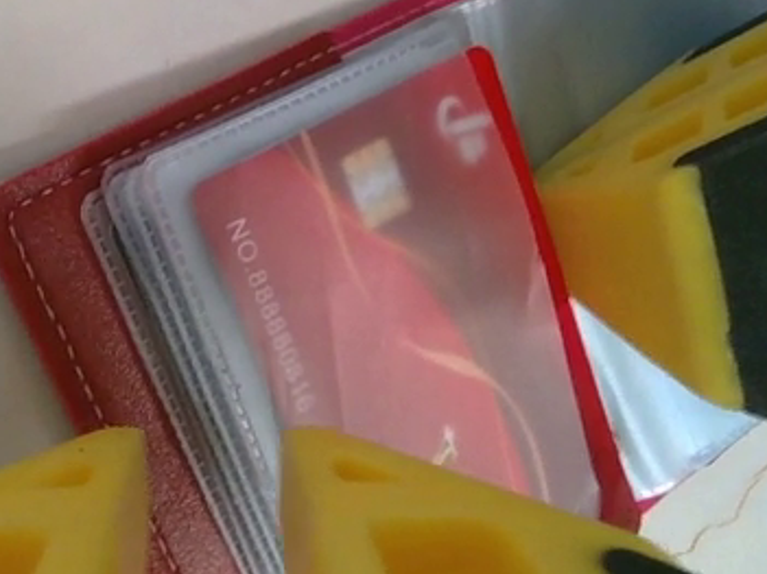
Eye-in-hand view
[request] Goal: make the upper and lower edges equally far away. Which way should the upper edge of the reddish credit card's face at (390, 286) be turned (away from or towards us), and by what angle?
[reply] turn it 7 deg away from us
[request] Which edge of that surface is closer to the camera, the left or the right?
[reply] left
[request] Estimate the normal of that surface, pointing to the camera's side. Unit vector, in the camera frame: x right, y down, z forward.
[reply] x=0.59, y=0.10, z=-0.80
